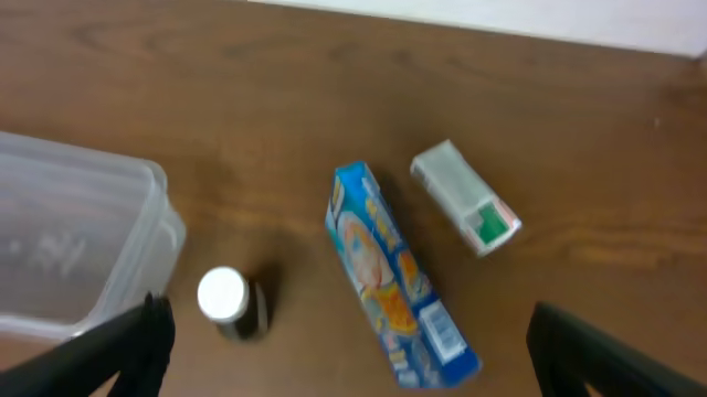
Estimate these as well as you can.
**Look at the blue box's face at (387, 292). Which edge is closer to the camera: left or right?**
Right.

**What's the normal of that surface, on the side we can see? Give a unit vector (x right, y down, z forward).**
[-0.87, 0.30, -0.39]

